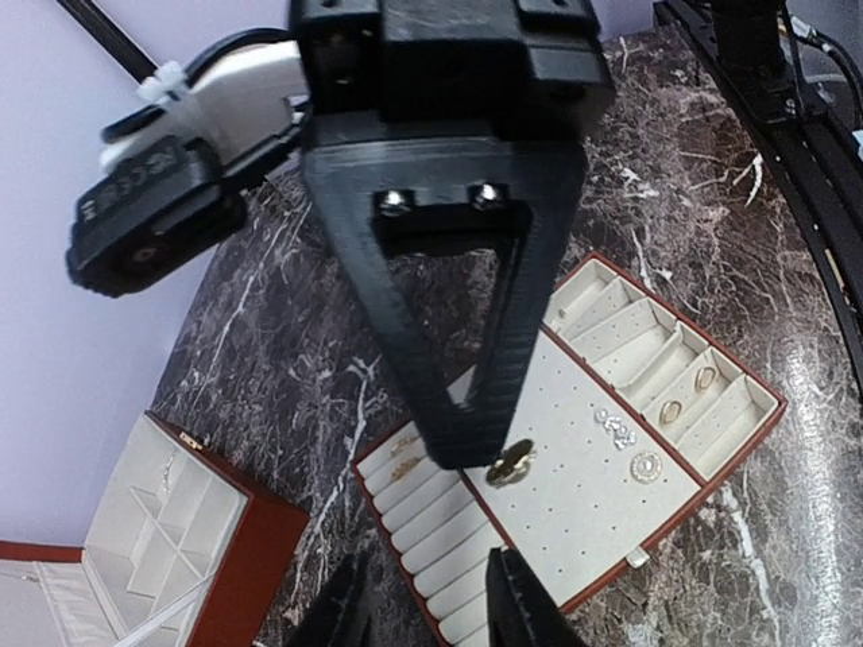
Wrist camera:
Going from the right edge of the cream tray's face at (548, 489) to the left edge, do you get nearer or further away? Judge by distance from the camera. Further away
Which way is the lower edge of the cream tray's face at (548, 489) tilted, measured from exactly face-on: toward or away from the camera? Toward
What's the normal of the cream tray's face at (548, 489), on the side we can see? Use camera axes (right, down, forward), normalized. x=-0.51, y=-0.52, z=-0.69
